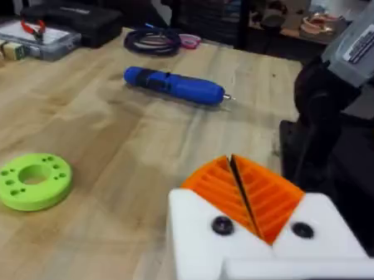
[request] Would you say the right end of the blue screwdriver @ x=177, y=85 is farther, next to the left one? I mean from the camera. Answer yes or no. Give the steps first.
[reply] Ends: right x=231, y=99; left x=124, y=72
Axis, left to right (right, down, forward): [0.94, 0.29, -0.16]
Result: no
